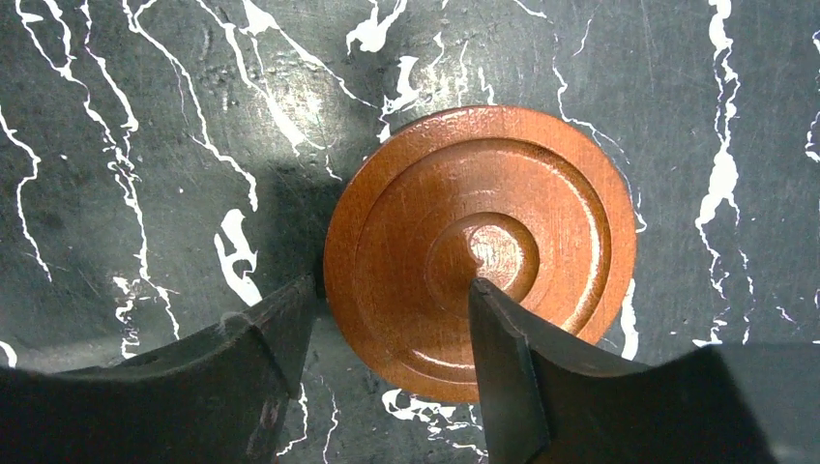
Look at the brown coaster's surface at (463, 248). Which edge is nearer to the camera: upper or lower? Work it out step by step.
Normal (right, down, forward): x=0.10, y=0.27, z=-0.96
Result: Upper.
